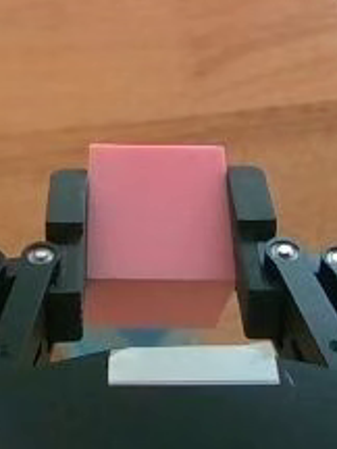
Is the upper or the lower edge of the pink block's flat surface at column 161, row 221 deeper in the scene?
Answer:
Upper
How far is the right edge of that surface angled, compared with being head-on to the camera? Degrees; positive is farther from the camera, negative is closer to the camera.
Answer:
2
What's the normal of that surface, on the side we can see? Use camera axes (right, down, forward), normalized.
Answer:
x=0.04, y=-0.47, z=-0.88
